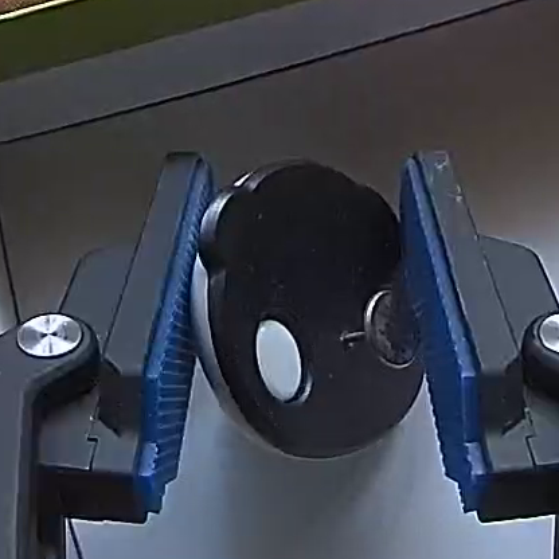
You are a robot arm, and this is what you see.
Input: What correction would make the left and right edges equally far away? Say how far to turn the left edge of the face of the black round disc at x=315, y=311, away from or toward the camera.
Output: turn it 37° away from the camera
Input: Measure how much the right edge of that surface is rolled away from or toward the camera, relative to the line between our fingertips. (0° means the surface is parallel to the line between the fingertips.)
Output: 36° away from the camera
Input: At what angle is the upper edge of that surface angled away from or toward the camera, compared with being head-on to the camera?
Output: 1° away from the camera
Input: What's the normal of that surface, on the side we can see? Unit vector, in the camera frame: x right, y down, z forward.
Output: x=0.57, y=-0.05, z=-0.82
